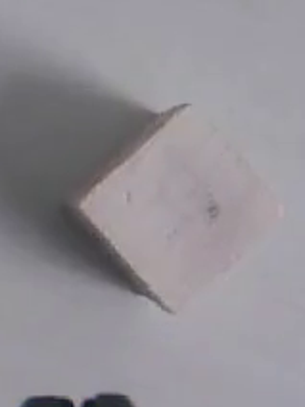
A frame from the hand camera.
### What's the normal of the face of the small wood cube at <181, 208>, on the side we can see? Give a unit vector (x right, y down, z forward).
[0.23, 0.01, -0.97]

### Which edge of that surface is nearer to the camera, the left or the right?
left

